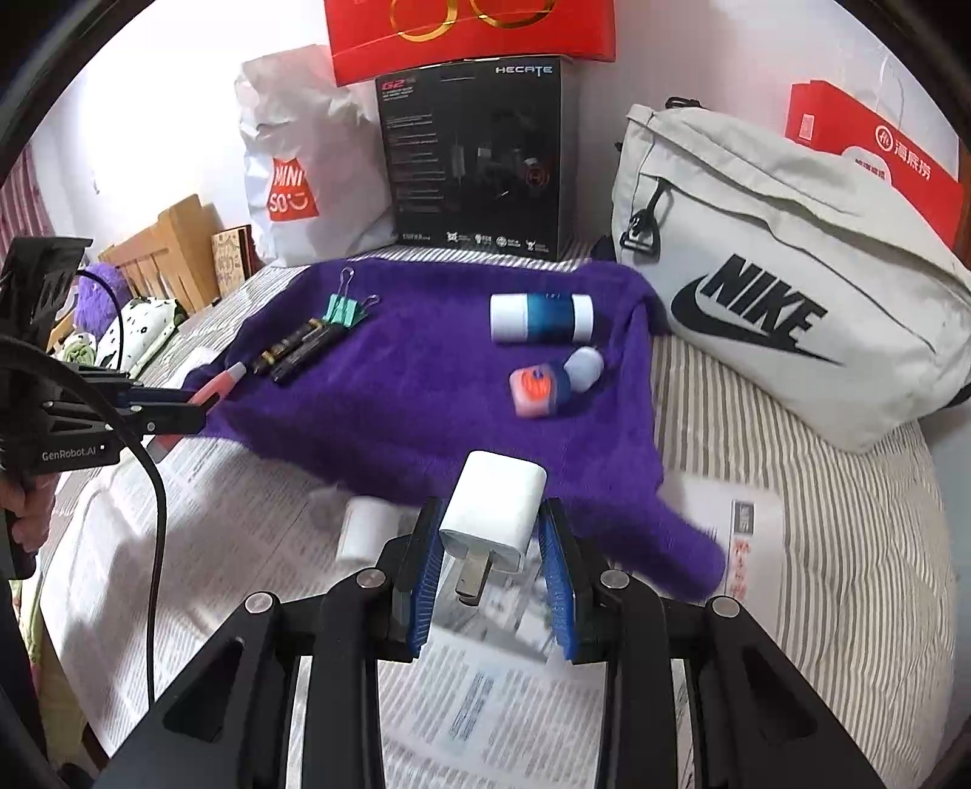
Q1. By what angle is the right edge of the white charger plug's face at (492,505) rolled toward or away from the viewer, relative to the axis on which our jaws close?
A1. 0 degrees

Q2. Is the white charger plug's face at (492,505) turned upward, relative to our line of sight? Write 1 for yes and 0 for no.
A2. 1

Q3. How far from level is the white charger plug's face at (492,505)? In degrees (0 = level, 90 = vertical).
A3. 6 degrees

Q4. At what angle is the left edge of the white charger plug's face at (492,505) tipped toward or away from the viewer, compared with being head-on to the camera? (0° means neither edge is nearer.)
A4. 0 degrees

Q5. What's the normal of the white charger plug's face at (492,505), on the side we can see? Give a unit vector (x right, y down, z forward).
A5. [-0.02, -0.64, -0.77]

